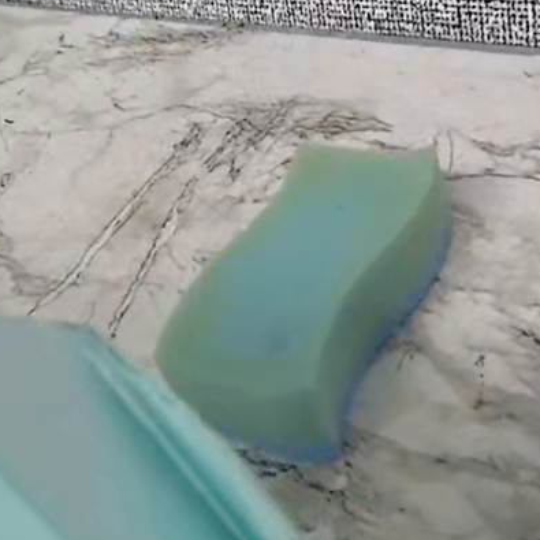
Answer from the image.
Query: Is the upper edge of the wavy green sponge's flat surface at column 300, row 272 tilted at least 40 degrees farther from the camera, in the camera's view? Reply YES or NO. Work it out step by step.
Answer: Normal (right, down, forward): (-0.30, -0.74, -0.60)
Result: YES
